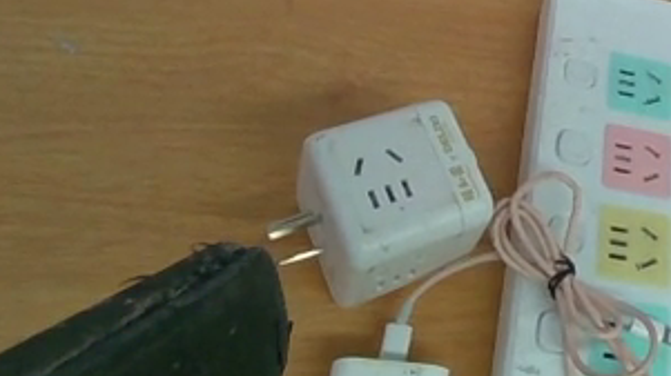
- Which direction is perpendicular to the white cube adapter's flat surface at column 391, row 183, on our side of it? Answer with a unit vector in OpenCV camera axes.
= [0.07, -0.41, -0.91]
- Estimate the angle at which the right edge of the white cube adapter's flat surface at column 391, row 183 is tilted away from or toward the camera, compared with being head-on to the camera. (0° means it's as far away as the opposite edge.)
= 7° away
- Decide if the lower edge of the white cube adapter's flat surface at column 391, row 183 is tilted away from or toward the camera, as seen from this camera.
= Toward
